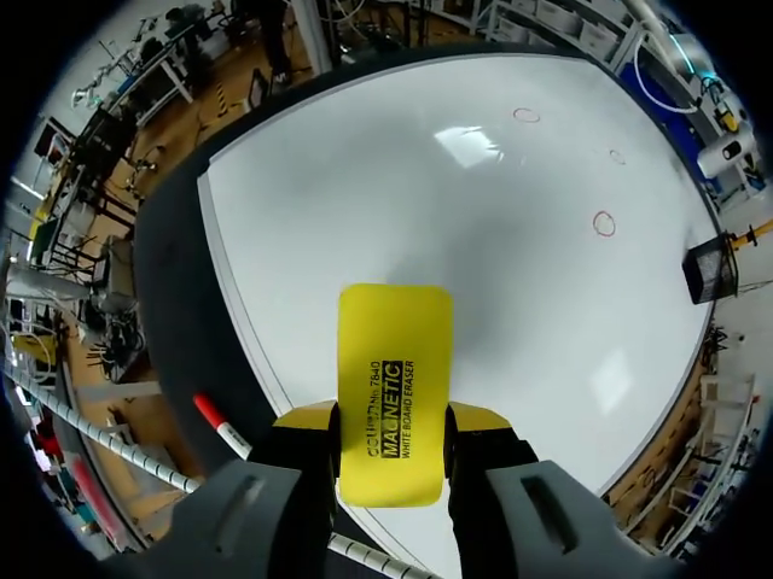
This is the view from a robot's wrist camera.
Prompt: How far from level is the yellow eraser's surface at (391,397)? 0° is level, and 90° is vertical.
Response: 3°.

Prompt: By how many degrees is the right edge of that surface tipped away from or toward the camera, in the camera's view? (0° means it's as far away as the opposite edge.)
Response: Away by 1°.

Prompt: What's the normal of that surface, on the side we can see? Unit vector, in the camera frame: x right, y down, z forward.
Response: (0.00, -0.18, -0.98)

